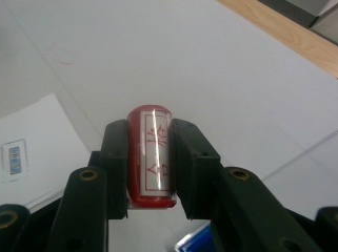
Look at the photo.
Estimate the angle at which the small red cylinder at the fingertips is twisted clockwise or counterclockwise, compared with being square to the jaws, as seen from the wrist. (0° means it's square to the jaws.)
0°
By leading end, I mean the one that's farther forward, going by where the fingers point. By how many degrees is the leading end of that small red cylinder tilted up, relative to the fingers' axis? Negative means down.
51
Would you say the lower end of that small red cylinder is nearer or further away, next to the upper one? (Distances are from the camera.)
Nearer
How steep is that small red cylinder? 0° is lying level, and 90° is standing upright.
9°
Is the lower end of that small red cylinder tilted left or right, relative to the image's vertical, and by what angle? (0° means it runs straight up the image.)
Right by 2°
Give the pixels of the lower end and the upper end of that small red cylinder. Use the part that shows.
(150, 207) and (147, 105)
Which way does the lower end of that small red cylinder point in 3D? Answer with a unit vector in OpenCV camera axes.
(0.06, 0.93, -0.37)
